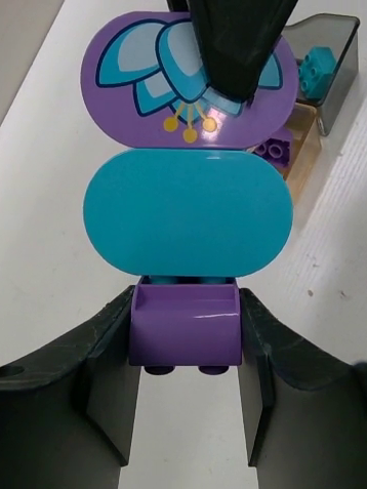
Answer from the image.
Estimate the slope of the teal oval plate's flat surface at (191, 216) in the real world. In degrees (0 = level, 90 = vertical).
36°
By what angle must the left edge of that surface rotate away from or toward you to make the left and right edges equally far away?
Turn it toward me by 2°
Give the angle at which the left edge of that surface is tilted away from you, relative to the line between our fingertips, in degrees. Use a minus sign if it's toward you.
0
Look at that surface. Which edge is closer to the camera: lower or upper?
The upper edge
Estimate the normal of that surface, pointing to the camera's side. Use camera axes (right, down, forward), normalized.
[-0.06, 0.27, -0.96]
